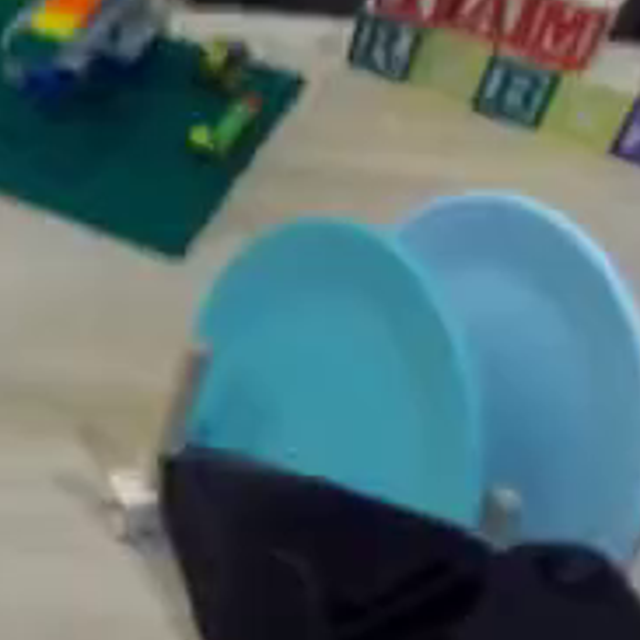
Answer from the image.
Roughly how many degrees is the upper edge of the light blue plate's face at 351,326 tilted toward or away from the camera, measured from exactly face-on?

Toward the camera by 2 deg.

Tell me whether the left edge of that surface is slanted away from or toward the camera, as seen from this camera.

Away from the camera.

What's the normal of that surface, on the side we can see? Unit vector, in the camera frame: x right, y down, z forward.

(-0.76, 0.02, -0.65)

